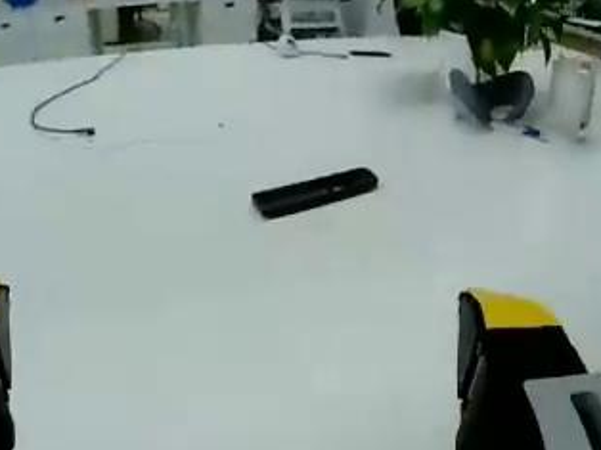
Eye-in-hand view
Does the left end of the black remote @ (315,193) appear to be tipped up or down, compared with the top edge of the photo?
down

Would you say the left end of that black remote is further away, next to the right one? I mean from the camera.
no

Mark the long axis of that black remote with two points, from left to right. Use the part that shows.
(253,208) and (377,176)

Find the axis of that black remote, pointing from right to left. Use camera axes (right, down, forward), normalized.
x=-0.90, y=0.24, z=-0.36

